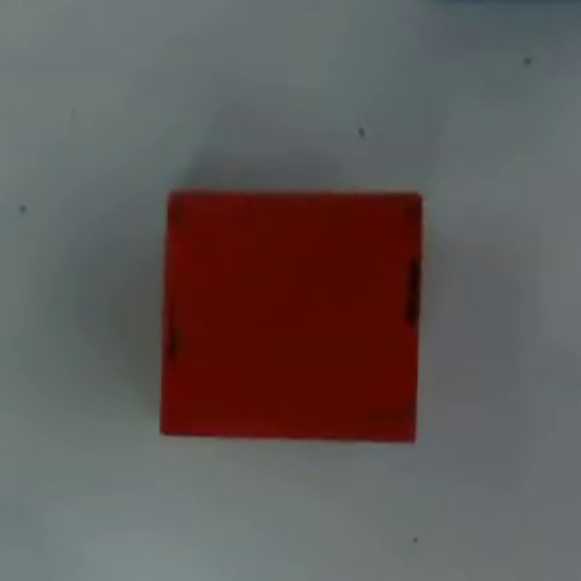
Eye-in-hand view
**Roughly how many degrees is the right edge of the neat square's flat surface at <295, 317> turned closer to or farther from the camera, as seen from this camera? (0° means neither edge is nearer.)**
farther by 5°

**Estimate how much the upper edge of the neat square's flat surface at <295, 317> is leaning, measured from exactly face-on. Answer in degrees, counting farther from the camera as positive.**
5

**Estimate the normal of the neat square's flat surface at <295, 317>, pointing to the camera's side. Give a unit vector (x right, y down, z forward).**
(0.08, -0.10, -0.99)

